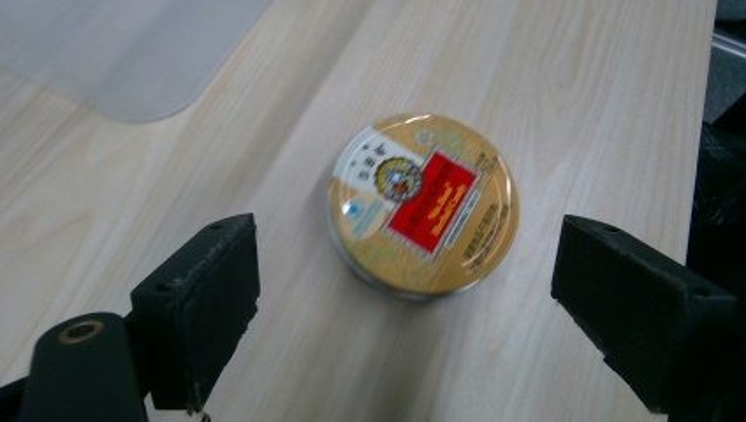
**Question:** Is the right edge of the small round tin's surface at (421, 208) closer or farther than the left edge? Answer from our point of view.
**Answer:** farther

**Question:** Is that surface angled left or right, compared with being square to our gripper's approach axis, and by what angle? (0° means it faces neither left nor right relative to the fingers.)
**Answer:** 5° right

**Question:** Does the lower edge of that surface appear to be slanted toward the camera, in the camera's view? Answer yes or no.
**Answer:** yes

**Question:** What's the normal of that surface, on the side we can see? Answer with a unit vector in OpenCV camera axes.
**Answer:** x=0.07, y=-0.32, z=-0.95

